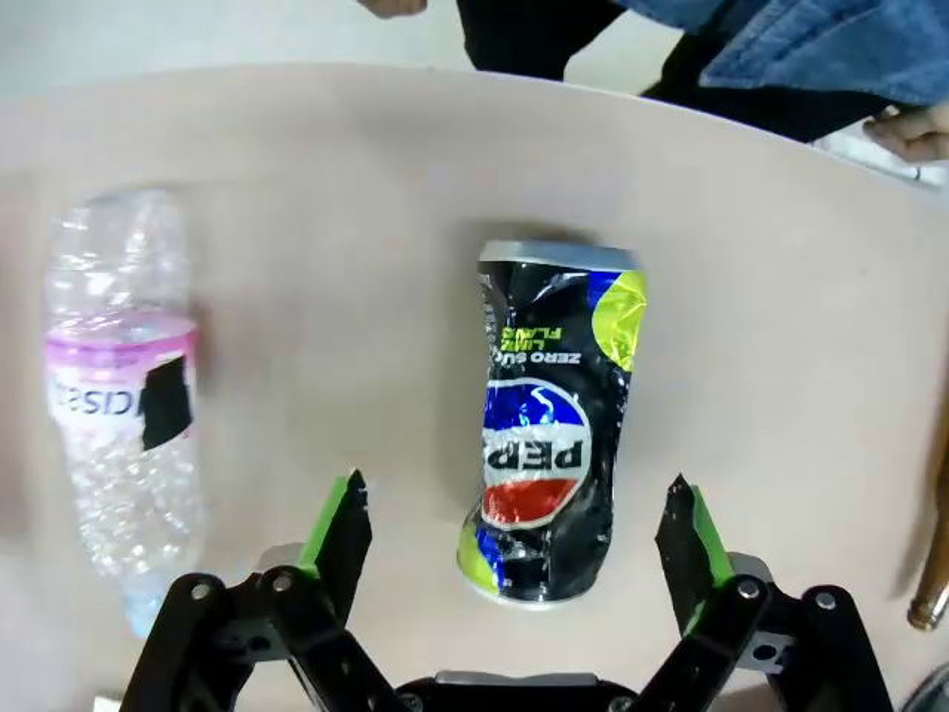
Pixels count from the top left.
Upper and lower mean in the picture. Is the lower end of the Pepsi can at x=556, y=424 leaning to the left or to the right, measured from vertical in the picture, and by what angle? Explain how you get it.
Ends: lower x=531, y=605; upper x=575, y=243
Result: 7 degrees left
